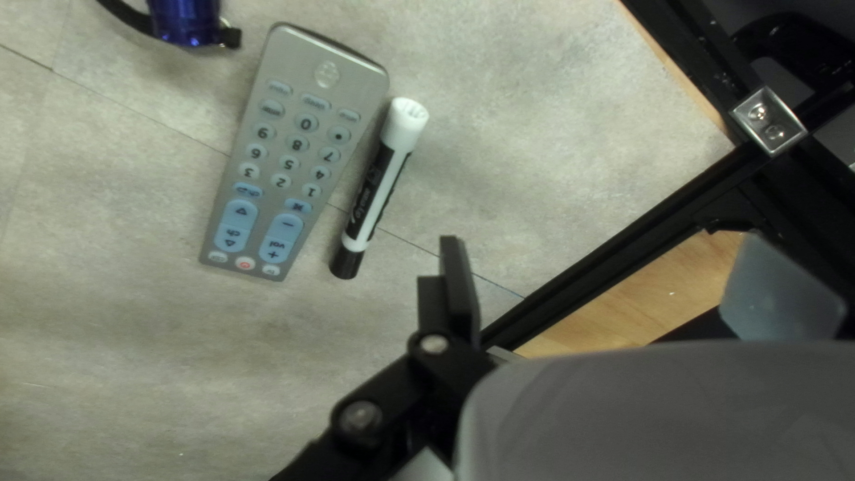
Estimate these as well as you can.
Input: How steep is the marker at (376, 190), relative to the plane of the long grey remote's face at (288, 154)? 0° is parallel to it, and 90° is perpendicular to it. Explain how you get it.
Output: Ends: upper (414, 100); lower (338, 277)
Axis, lower to upper (right, down, forward): (0.38, -0.65, -0.66)
Other normal: (0.05, 0.75, -0.66)
Result: 2 degrees.
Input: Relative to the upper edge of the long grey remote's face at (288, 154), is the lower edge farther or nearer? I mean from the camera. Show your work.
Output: Normal (right, down, forward): (0.05, 0.75, -0.66)
Result: Farther.
